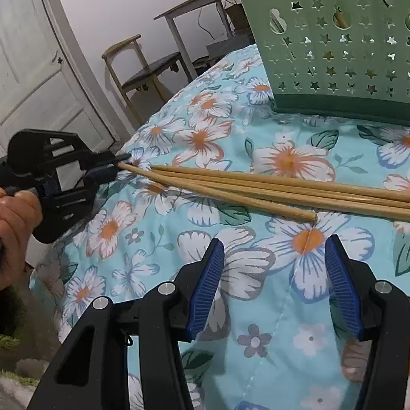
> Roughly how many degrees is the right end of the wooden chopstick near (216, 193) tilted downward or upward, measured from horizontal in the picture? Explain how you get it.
Ends: right (317, 218); left (116, 165)
Result: Down by 15 deg.
